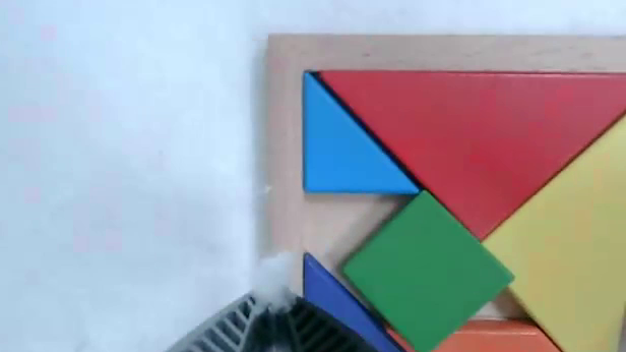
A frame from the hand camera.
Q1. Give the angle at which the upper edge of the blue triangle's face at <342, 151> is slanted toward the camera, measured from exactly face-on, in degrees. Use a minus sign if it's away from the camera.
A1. 4

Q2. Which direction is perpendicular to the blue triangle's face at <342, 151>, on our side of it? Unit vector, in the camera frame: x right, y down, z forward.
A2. (-0.02, 0.12, -0.99)

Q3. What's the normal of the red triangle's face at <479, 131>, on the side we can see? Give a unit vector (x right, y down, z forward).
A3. (0.01, 0.08, -1.00)

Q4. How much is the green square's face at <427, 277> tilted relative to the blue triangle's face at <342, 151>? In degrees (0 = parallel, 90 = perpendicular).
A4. 4 degrees.

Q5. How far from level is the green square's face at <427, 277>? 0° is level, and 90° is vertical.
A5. 3 degrees.

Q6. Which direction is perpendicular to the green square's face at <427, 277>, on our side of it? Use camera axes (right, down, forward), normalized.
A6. (-0.05, 0.06, -1.00)

